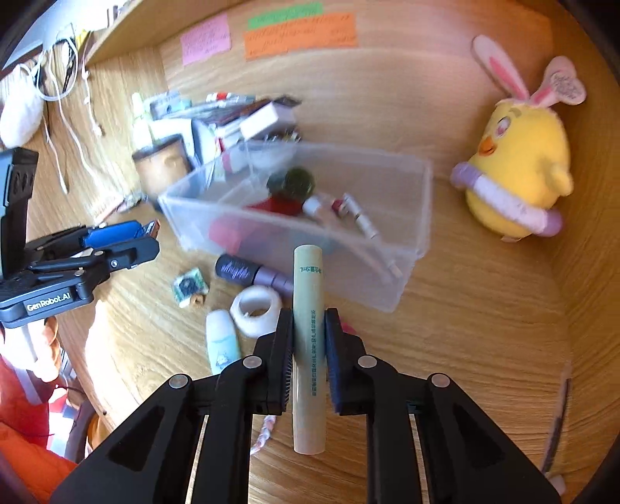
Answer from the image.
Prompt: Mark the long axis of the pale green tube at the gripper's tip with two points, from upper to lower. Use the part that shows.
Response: (307, 245) and (310, 454)

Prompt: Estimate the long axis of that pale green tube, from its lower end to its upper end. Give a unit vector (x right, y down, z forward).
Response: (-0.02, -0.91, 0.40)

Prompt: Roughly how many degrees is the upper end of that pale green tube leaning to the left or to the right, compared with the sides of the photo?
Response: 1 deg left

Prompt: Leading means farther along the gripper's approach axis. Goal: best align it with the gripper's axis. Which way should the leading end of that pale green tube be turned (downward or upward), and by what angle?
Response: turn it 53 deg down

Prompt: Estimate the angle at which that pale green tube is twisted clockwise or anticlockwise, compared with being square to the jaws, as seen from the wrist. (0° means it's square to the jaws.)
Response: 1 deg anticlockwise

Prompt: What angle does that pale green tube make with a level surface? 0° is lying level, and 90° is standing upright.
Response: 23 deg

